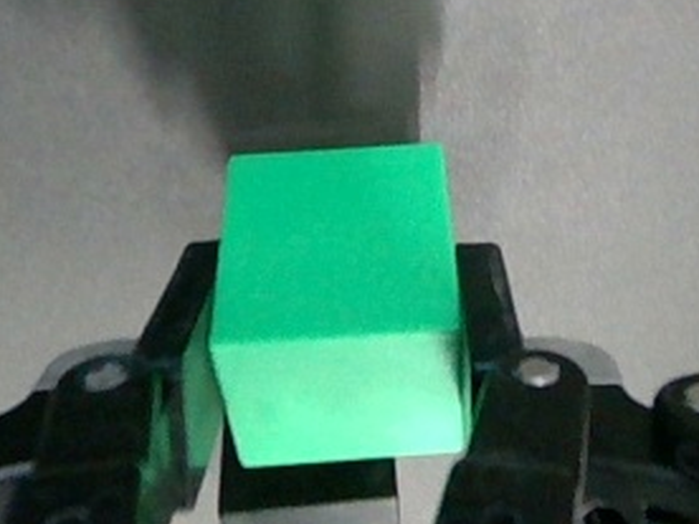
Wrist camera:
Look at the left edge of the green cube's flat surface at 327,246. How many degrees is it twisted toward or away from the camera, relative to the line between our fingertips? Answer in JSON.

{"direction": "toward", "degrees": 1}

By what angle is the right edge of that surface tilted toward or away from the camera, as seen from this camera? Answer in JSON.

{"direction": "toward", "degrees": 4}

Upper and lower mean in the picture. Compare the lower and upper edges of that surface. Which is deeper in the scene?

the upper edge

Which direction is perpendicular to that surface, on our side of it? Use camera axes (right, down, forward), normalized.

(-0.04, -0.58, -0.81)

